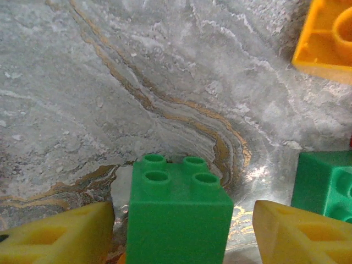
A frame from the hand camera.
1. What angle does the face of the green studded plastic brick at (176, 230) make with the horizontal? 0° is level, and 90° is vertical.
5°
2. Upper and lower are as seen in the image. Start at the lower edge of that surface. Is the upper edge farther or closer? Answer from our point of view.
closer
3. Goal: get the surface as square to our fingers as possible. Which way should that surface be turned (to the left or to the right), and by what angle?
turn it left by 7°
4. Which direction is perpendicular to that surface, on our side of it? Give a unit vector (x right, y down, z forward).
x=0.09, y=0.30, z=-0.95
